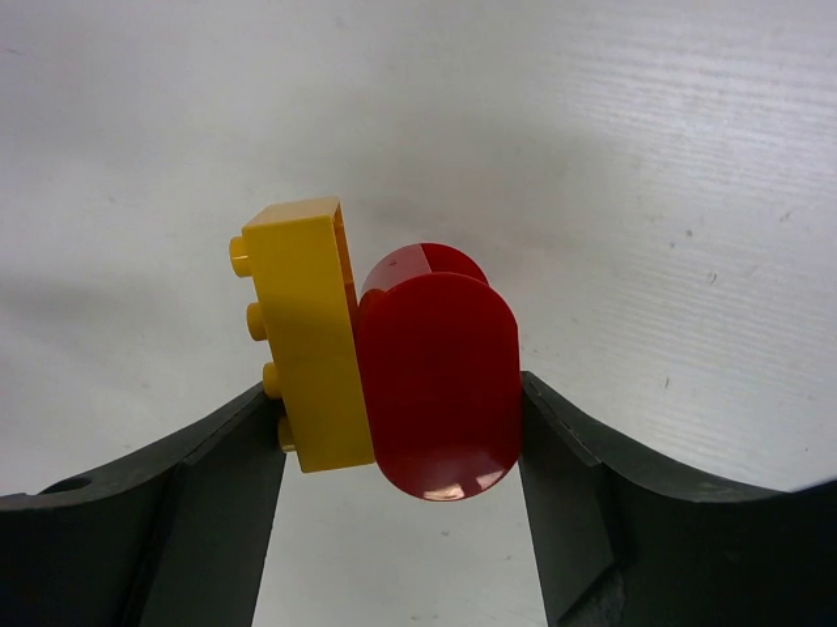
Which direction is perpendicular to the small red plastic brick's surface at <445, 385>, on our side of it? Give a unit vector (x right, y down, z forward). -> x=0.06, y=0.28, z=-0.96
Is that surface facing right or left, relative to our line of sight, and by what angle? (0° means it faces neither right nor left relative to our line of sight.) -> 7° right
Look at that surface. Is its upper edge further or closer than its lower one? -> closer
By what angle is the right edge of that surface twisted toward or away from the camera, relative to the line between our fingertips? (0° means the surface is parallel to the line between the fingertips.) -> 4° away
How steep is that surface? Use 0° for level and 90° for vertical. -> 21°
